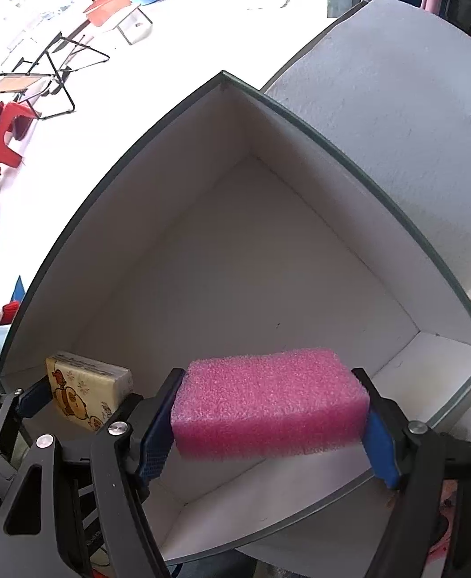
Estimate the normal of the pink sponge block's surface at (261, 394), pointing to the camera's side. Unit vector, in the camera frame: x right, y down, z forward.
x=-0.08, y=-0.96, z=-0.26
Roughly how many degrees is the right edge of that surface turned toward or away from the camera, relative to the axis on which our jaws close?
3 degrees toward the camera
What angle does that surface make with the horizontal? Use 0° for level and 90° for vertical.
72 degrees
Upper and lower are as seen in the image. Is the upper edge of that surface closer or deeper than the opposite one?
Deeper
